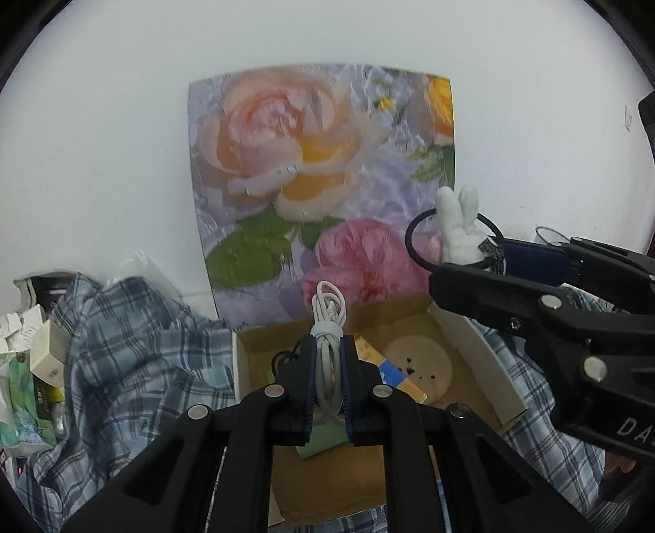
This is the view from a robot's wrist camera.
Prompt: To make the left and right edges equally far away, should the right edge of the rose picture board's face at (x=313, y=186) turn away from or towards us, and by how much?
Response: turn it towards us by 3 degrees

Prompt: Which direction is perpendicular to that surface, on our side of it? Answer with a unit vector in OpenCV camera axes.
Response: (0.10, 0.35, -0.93)

